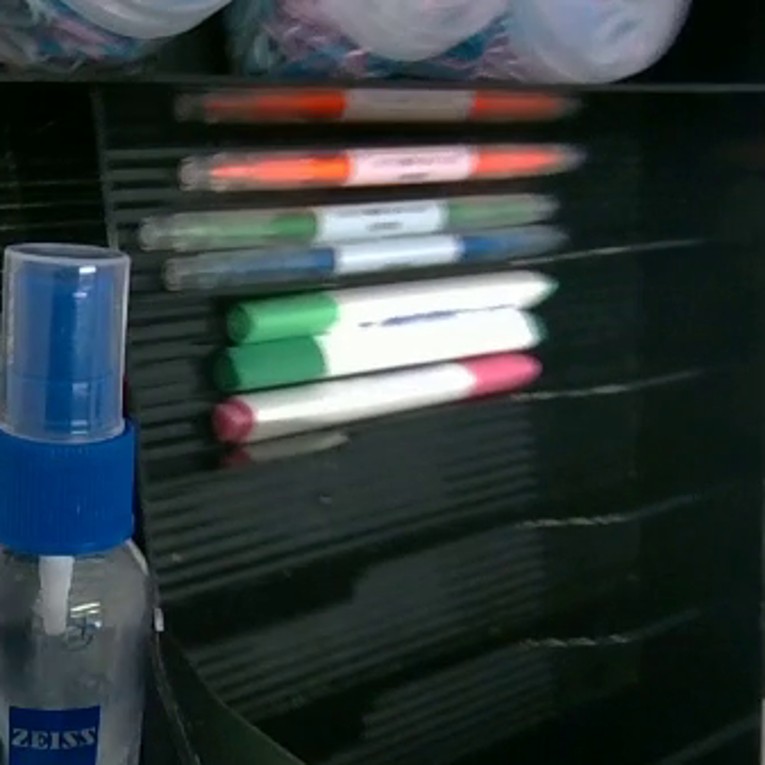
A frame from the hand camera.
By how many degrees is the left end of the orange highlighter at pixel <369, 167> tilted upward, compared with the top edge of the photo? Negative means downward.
-2
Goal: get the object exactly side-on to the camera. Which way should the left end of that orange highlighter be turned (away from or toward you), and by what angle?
Turn it away from me by 45°.
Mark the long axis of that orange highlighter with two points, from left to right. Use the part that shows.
<180, 176> and <581, 158>
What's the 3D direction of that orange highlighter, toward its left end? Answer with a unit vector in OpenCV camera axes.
x=-0.72, y=0.11, z=-0.69
